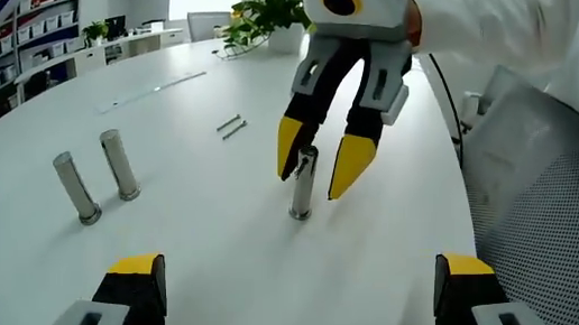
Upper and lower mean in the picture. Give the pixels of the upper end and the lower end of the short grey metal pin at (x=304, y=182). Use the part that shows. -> (x=309, y=145) and (x=299, y=220)
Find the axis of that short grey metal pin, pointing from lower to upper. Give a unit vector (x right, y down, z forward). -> [0.07, -0.82, -0.57]
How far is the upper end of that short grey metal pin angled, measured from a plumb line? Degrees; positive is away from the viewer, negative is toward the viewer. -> 0
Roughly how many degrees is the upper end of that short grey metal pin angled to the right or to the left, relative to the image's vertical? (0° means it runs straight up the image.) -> right by 8 degrees
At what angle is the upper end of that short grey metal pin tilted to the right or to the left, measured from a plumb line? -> left by 1 degree
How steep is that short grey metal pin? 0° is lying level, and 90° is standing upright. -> 89 degrees
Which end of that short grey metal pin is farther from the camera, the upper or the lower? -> lower
